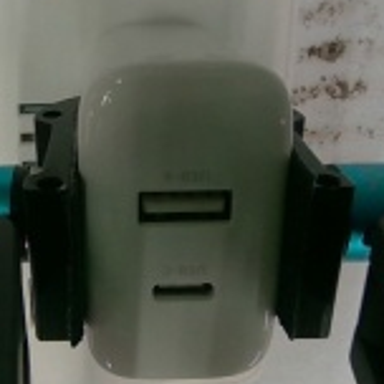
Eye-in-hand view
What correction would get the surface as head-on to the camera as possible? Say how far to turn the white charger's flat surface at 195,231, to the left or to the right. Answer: Turn it to the left by 12°.
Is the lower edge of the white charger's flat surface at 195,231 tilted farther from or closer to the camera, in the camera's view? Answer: Farther from the camera.
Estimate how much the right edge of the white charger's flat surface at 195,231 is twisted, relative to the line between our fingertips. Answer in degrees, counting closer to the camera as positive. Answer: -2
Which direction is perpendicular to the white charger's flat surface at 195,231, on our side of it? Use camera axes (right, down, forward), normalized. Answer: (0.18, 0.33, -0.93)
